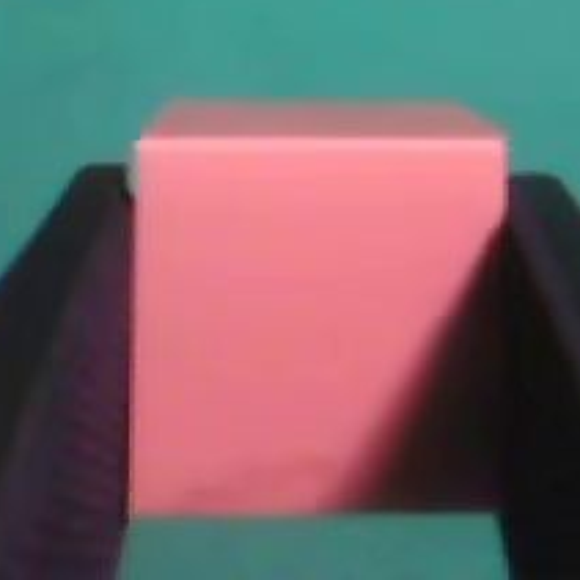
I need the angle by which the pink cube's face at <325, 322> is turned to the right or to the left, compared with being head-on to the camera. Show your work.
Normal (right, down, forward): x=0.02, y=0.23, z=-0.97
Result: 3 degrees right

